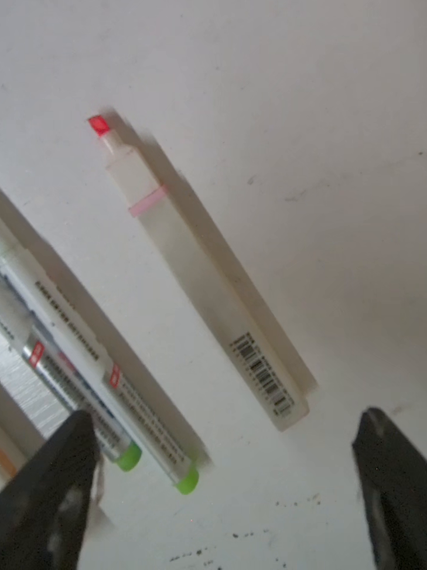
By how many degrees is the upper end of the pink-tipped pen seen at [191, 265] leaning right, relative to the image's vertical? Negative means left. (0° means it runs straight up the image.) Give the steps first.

Ends: upper [94, 115]; lower [295, 423]
Result: -33

